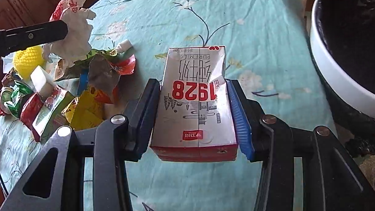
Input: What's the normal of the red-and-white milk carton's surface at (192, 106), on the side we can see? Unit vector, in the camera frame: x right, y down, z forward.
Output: [-0.14, -0.50, -0.86]
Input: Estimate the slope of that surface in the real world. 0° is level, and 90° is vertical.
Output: 11 degrees
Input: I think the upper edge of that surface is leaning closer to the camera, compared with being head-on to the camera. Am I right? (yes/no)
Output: no
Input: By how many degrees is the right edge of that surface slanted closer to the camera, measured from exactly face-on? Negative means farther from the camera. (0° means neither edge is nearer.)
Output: 8
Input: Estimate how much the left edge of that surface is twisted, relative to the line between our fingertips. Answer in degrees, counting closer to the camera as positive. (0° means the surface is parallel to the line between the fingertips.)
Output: -7
